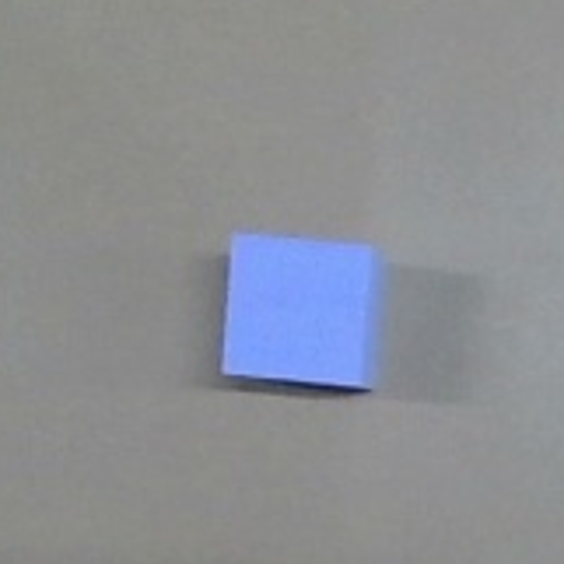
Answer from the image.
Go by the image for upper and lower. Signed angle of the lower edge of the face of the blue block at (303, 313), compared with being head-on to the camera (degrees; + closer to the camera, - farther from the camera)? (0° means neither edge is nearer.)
4
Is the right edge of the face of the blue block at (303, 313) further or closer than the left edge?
Closer
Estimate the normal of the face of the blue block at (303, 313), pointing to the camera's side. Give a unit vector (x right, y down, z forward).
(-0.17, -0.10, -0.98)
